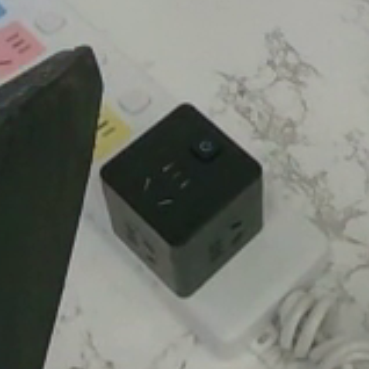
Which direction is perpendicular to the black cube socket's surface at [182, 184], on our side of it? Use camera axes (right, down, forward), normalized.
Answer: (-0.04, -0.48, -0.88)
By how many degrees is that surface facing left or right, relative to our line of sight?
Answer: Left by 3°
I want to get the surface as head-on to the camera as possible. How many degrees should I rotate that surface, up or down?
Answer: Turn it down by 29°
